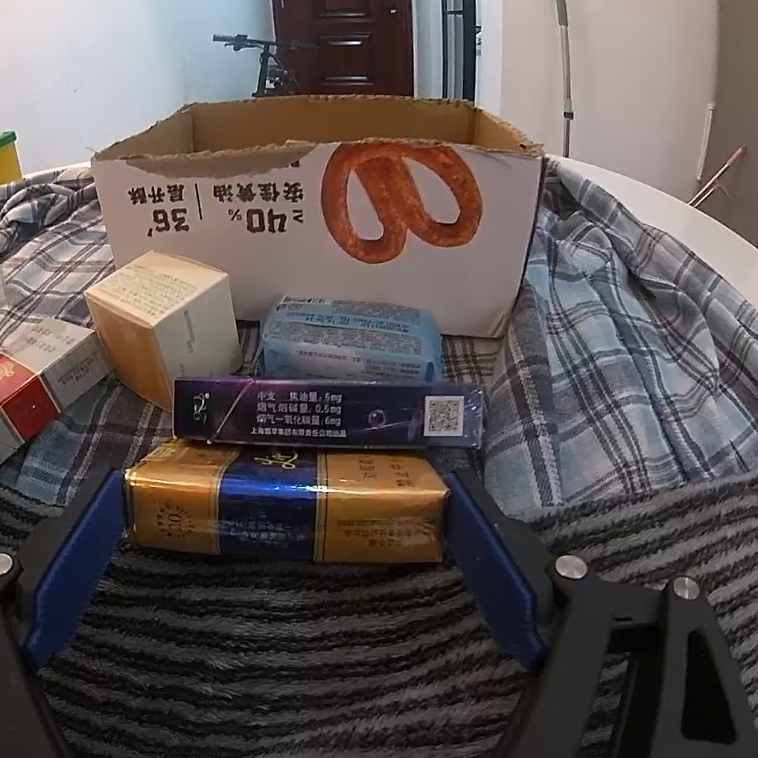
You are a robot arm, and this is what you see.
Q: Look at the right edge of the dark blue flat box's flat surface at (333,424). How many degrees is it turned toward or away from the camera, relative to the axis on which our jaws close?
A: 8 deg toward the camera
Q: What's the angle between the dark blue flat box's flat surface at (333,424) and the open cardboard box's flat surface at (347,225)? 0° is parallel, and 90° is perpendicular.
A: 49 deg
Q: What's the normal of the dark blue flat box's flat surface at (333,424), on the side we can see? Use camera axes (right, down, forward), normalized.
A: x=0.09, y=-0.14, z=-0.99
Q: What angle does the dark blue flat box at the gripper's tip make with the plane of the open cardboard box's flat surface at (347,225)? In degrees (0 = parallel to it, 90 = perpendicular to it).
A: 7 deg
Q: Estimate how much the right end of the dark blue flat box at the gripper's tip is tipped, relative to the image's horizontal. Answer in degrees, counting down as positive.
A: 1
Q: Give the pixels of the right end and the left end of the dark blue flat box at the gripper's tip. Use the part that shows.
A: (484,416) and (172,408)
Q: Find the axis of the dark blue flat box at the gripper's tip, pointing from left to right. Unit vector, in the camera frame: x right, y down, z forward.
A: x=1.00, y=0.02, z=0.08
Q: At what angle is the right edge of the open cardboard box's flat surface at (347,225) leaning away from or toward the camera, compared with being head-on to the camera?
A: 7 deg toward the camera
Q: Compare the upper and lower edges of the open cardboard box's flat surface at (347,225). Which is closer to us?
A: the upper edge
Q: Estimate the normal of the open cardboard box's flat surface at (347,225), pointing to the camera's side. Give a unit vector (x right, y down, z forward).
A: x=-0.08, y=0.65, z=-0.76
